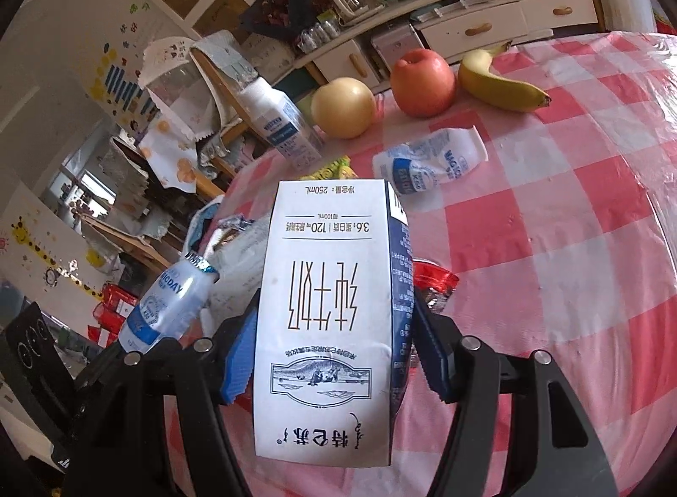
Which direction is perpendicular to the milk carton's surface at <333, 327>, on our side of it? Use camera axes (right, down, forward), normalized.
x=-0.03, y=-0.36, z=-0.93
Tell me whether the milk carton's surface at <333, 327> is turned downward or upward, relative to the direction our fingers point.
up
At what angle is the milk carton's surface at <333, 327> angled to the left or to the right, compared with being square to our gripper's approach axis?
left by 2 degrees
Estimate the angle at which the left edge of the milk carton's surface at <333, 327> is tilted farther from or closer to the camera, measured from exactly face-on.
farther by 3 degrees
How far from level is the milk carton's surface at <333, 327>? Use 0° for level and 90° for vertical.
35 degrees
